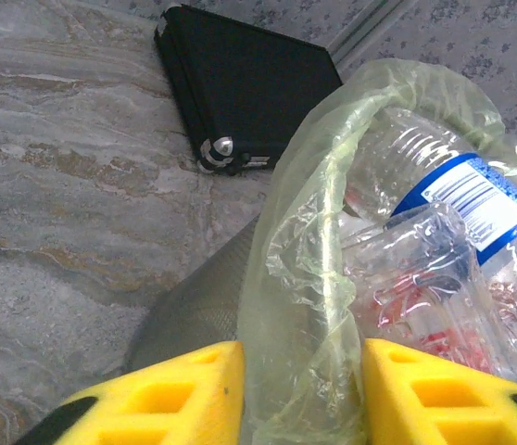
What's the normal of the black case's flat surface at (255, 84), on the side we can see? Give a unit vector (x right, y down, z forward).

x=0.55, y=-0.37, z=-0.75

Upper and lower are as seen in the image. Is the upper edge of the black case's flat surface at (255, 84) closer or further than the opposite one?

further

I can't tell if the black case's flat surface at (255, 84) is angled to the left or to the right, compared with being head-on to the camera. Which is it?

right

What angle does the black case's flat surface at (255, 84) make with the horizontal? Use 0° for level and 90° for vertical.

1 degree

